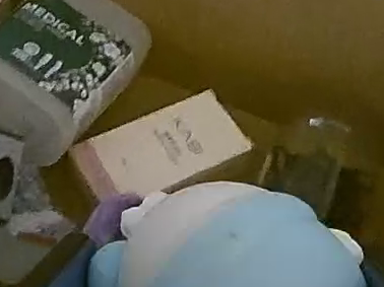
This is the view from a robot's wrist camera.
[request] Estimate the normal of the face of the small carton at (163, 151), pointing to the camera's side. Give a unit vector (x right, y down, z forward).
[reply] x=0.08, y=-0.58, z=-0.81
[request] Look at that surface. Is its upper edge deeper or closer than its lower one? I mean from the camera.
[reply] deeper
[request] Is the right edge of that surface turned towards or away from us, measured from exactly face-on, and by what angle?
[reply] away by 3 deg
